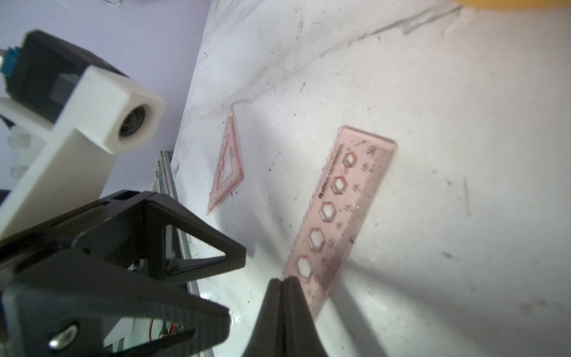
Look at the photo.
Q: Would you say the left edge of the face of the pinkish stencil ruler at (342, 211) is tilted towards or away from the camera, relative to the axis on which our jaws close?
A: away from the camera
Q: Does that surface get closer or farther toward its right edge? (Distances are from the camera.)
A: closer
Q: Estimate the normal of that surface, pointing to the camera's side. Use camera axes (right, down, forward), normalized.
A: (-0.75, -0.12, -0.66)
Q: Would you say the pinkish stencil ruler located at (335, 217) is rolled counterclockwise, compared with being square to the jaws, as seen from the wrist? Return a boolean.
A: false
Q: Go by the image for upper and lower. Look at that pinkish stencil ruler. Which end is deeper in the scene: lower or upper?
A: the lower end
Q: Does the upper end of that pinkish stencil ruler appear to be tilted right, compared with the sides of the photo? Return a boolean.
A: true
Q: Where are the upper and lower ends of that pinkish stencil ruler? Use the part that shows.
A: (370, 132) and (297, 307)
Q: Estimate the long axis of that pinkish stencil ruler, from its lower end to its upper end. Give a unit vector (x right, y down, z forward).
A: (0.34, -0.91, -0.22)
